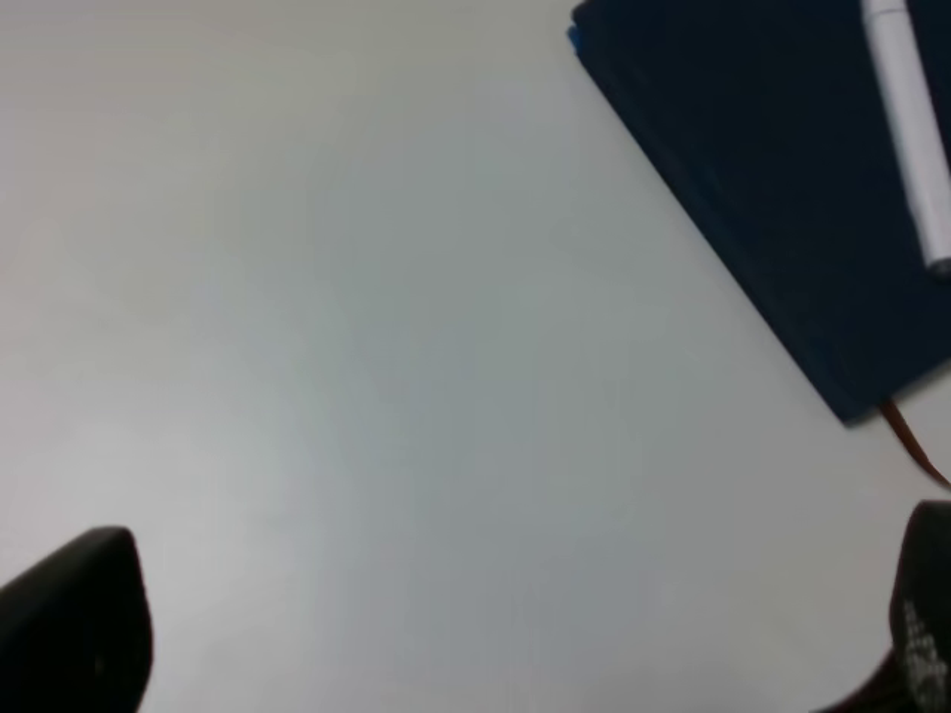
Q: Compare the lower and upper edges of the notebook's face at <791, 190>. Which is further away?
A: Upper.
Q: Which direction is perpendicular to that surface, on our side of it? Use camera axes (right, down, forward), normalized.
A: (-0.06, -0.27, -0.96)
